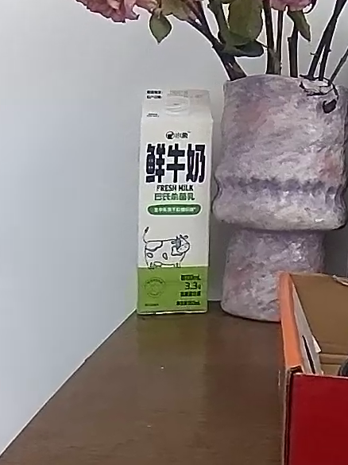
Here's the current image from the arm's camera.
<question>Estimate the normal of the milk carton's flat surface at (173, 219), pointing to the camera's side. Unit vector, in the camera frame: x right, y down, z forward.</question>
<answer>(0.05, 0.09, -0.99)</answer>
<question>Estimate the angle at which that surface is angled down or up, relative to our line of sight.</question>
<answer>Down by 4°.</answer>
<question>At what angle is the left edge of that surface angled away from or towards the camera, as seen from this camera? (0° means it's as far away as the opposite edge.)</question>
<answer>Towards by 3°.</answer>
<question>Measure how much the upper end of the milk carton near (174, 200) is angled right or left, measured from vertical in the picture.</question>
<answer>Right by 2°.</answer>
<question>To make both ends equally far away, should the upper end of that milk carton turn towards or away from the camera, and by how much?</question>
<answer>Turn it away from the camera by 2°.</answer>
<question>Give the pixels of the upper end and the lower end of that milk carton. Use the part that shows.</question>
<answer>(179, 89) and (172, 313)</answer>
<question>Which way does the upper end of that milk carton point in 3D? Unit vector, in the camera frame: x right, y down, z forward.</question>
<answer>(0.01, -1.00, -0.09)</answer>
